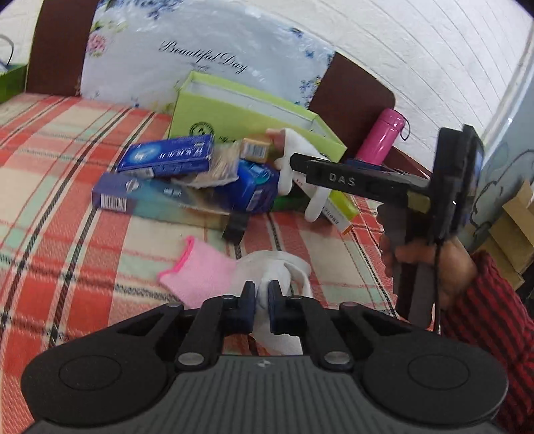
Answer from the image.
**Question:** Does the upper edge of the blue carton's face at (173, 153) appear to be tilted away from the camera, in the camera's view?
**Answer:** Yes.

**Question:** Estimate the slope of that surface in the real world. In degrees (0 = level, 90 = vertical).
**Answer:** 26°.

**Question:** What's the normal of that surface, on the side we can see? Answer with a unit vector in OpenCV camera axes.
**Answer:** [0.00, -0.67, -0.74]

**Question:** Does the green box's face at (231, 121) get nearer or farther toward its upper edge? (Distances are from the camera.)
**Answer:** Nearer.

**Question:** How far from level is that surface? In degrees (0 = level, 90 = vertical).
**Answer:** 88°.

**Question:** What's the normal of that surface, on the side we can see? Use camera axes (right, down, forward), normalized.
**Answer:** [0.14, 0.70, -0.70]

